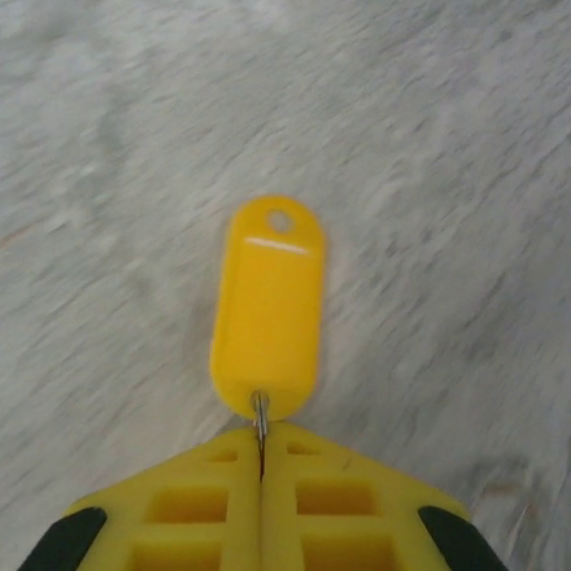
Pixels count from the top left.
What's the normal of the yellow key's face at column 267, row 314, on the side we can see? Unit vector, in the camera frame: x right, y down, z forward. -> x=0.23, y=-0.14, z=-0.96
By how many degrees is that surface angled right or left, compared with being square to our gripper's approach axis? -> 13 degrees right.
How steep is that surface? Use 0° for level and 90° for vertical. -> 1 degree.
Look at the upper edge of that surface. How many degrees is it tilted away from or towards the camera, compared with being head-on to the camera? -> 5 degrees away from the camera.
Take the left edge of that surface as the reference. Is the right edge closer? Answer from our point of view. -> No.
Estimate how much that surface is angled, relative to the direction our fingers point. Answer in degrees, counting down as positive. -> -36
